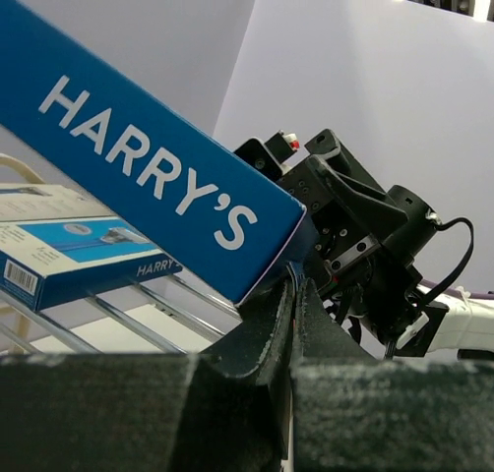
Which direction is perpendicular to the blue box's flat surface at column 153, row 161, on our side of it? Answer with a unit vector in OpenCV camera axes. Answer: x=-0.19, y=-0.06, z=-0.98
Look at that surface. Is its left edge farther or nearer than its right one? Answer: Farther
